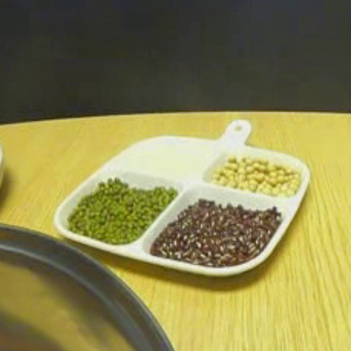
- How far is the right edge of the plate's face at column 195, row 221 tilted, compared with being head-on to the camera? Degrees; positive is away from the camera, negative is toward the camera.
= -7
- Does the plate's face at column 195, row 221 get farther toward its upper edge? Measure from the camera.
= Yes.
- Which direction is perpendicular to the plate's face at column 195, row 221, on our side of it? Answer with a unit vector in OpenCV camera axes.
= (-0.09, -0.85, -0.51)
